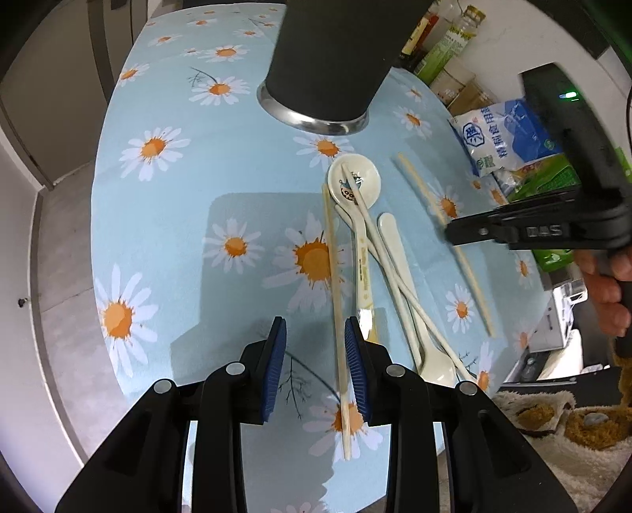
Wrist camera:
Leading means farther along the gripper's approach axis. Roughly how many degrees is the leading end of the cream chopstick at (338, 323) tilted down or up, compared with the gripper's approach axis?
up by 57 degrees

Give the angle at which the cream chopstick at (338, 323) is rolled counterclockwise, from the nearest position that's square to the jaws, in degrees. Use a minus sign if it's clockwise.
5

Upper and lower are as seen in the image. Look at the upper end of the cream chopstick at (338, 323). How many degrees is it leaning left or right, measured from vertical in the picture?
left by 5 degrees

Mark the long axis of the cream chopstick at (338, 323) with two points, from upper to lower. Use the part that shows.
(325, 183) and (347, 460)

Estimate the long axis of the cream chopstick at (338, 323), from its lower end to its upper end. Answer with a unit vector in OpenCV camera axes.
[-0.07, -0.94, 0.34]

